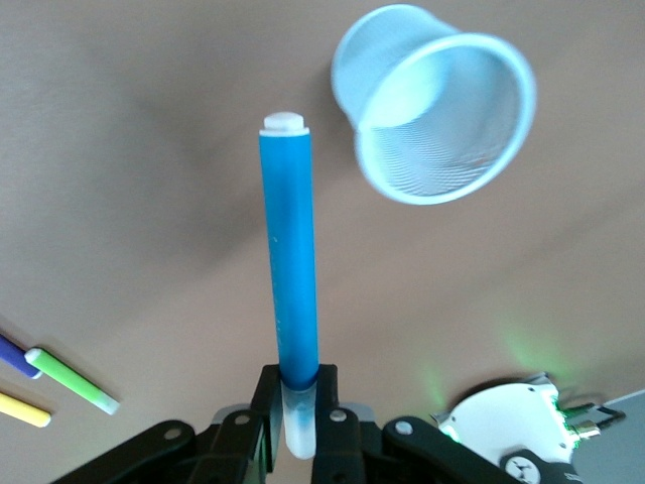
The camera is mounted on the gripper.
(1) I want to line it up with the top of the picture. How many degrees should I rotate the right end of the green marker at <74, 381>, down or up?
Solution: turn it up by 33 degrees
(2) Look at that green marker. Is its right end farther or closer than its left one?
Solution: farther
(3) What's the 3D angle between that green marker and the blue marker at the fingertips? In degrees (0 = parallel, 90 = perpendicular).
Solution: 25 degrees
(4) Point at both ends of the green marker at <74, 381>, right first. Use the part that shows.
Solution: <117, 409> and <28, 351>
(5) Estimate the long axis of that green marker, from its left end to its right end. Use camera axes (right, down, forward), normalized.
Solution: [0.29, 0.70, 0.65]
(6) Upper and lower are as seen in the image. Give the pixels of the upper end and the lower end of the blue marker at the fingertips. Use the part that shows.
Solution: <286, 113> and <303, 458>
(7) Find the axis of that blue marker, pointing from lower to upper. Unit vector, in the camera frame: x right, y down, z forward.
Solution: [-0.02, -0.92, -0.39]
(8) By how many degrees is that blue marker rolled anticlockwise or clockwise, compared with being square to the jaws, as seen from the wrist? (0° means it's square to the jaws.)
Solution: 0 degrees
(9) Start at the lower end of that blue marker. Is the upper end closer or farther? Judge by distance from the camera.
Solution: closer
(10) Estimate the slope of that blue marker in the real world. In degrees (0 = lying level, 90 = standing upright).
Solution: 16 degrees
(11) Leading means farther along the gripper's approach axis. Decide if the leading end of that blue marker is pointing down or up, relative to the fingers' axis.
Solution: down
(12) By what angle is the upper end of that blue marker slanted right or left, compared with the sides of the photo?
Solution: left by 3 degrees
